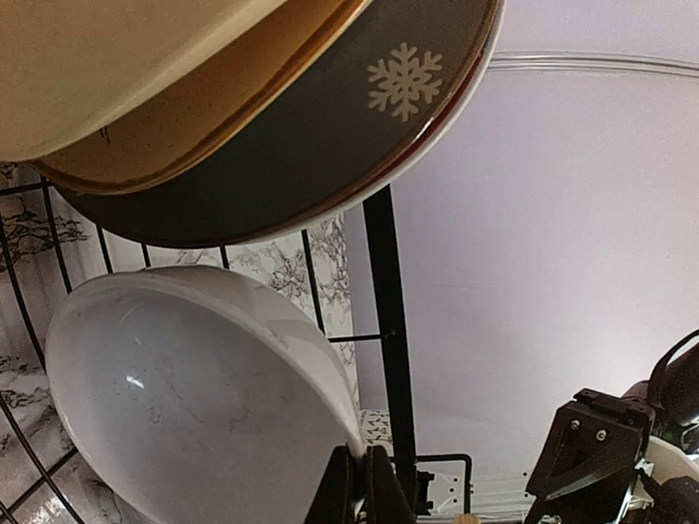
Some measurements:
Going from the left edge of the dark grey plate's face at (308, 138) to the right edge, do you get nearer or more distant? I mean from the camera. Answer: nearer
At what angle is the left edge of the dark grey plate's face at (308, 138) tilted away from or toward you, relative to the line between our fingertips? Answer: away by 4°
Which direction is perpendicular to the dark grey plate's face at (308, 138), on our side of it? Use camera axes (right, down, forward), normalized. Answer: x=-0.09, y=0.36, z=-0.93
